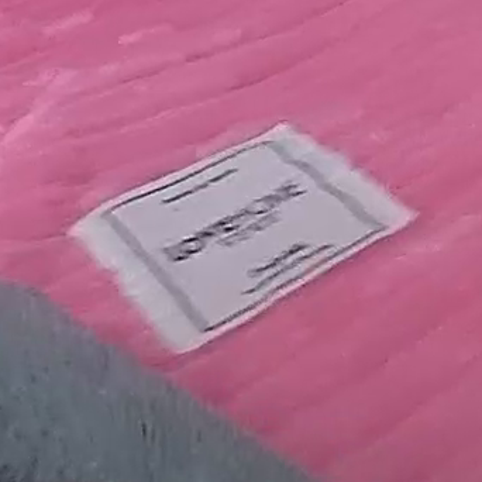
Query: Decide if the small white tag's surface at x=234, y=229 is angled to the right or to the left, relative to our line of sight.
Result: to the left
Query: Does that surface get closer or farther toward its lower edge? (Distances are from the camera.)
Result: closer
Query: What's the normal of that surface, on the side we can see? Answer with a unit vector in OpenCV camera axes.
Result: x=-0.13, y=-0.79, z=-0.60
